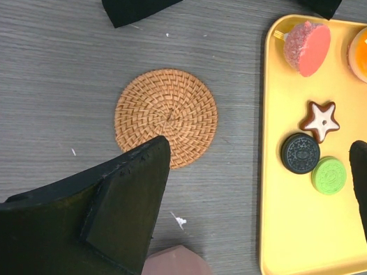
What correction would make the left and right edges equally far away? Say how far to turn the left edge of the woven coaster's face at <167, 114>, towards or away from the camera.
turn it away from the camera by 3 degrees

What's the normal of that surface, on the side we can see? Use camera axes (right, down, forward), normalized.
(0.10, 0.14, -0.99)

